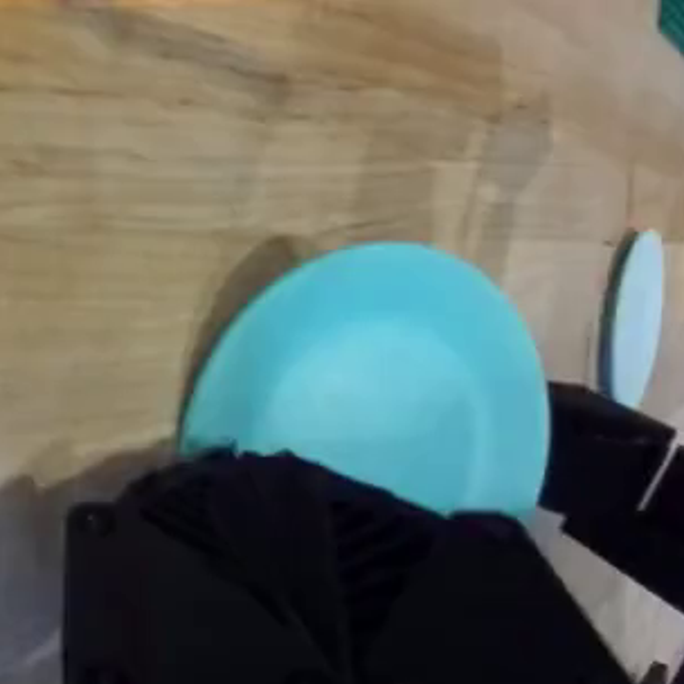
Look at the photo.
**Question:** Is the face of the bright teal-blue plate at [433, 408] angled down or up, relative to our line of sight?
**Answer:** down

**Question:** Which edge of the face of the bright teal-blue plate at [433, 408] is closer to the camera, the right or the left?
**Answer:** left

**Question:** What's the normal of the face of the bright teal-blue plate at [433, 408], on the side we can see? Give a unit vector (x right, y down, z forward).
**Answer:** x=0.51, y=0.09, z=-0.86

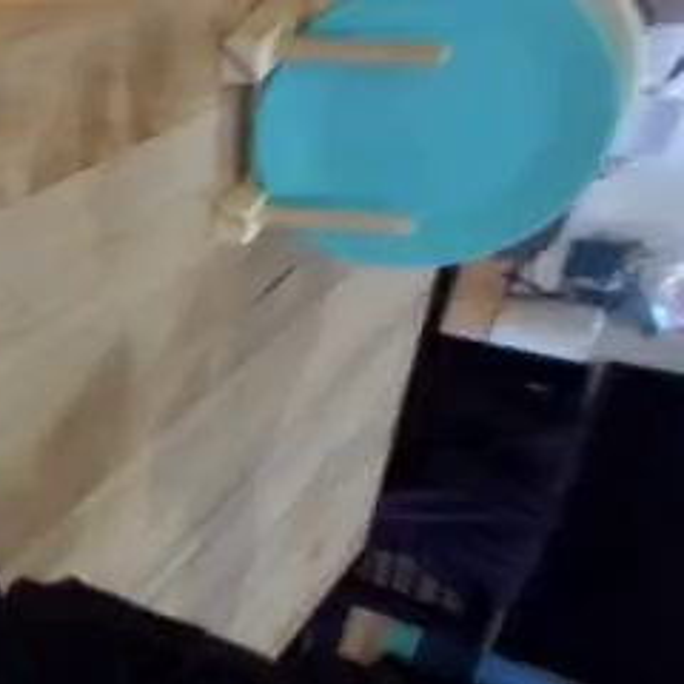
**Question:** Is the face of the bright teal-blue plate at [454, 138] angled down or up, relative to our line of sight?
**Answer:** down

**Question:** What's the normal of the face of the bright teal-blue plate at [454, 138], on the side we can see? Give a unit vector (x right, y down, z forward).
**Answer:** x=-0.17, y=0.57, z=-0.81

